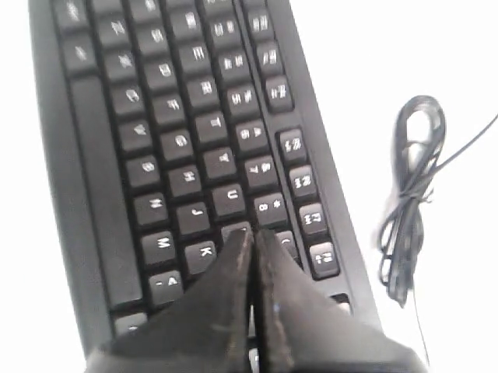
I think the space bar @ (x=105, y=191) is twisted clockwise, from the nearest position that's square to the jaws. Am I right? No
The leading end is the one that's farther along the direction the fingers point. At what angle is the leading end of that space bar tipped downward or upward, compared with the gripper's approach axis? 60 degrees upward
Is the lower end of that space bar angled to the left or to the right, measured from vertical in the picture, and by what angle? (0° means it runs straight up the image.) 10 degrees to the right
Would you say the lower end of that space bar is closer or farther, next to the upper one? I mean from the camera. Closer
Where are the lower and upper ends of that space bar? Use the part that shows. (x=125, y=305) and (x=84, y=77)
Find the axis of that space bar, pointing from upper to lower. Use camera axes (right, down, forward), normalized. (0.23, 0.97, -0.11)
